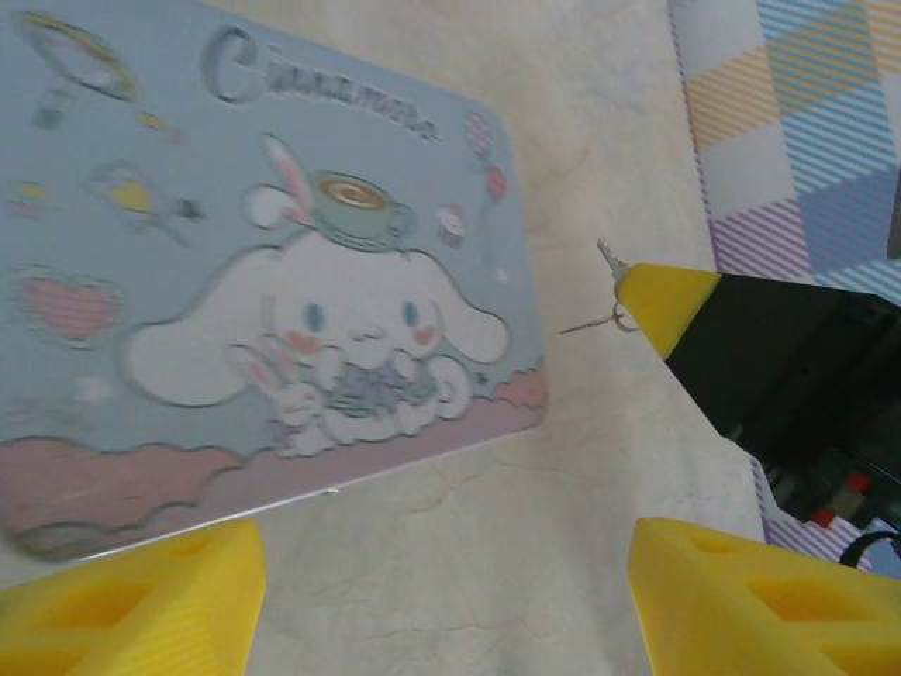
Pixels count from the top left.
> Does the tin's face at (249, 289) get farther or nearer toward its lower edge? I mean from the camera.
Nearer.
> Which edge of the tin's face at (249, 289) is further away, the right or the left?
The right edge.
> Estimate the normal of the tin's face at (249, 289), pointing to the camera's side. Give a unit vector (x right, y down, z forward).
(0.70, -0.15, -0.69)
